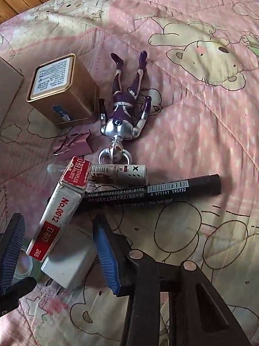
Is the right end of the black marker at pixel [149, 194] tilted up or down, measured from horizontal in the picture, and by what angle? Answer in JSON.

{"direction": "up", "degrees": 8}

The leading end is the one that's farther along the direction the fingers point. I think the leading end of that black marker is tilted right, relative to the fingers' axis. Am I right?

no

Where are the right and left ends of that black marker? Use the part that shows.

[221, 182] and [76, 202]

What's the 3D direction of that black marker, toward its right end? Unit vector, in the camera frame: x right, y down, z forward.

[0.98, -0.14, -0.16]

